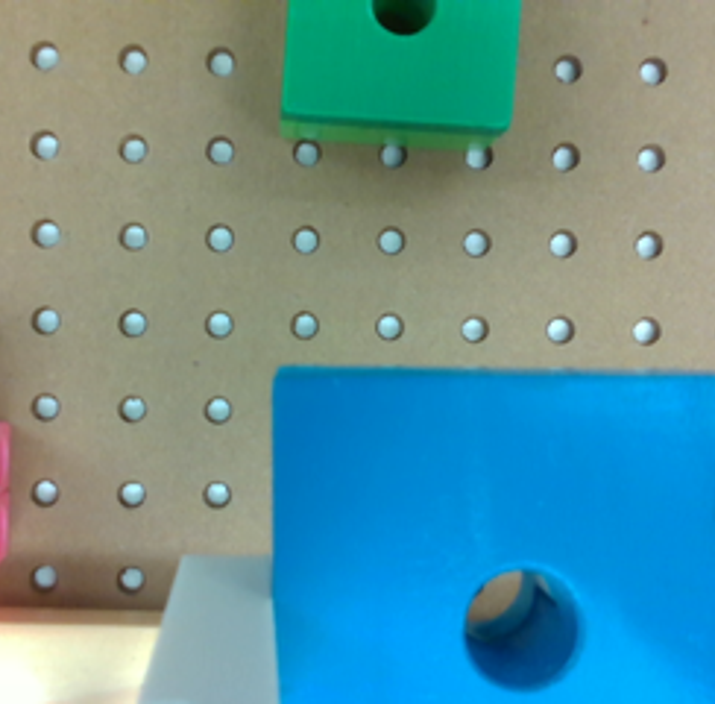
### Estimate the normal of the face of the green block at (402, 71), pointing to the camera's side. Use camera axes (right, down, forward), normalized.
[0.11, 0.05, -0.99]

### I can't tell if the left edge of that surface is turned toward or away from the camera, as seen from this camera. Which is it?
toward

